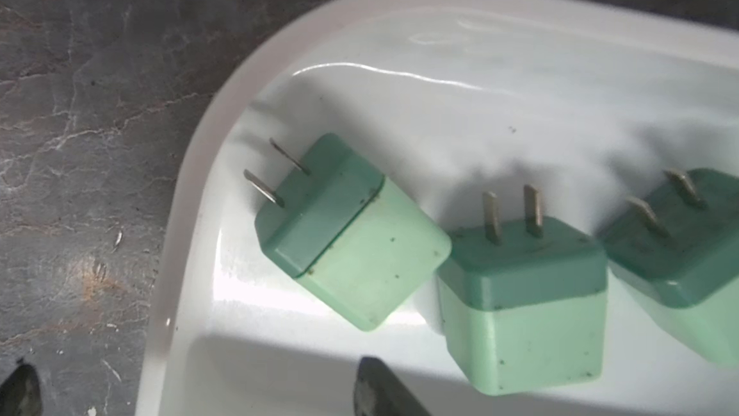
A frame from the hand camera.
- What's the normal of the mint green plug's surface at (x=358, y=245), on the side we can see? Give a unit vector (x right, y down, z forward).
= (0.31, 0.31, -0.90)
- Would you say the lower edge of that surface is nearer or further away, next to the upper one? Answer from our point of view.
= further away
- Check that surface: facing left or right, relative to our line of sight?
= right
